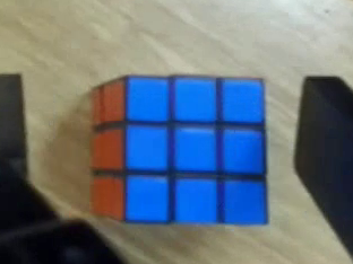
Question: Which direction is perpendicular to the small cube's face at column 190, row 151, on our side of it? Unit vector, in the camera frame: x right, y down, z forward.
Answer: x=0.28, y=-0.11, z=-0.95

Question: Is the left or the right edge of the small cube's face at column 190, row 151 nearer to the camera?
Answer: Left.

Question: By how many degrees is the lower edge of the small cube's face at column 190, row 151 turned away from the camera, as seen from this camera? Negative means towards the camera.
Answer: -5

